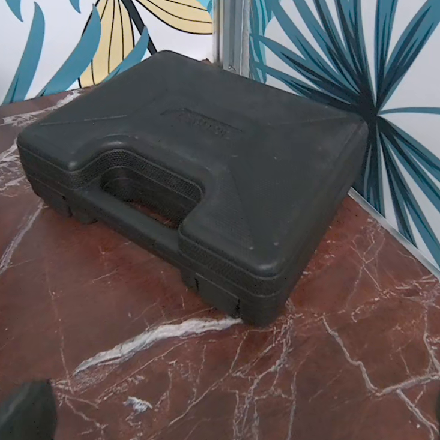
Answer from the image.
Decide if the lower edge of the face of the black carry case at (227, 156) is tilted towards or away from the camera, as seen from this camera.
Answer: towards
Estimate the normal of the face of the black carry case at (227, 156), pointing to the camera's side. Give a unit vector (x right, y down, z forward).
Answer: [0.00, -0.69, -0.73]
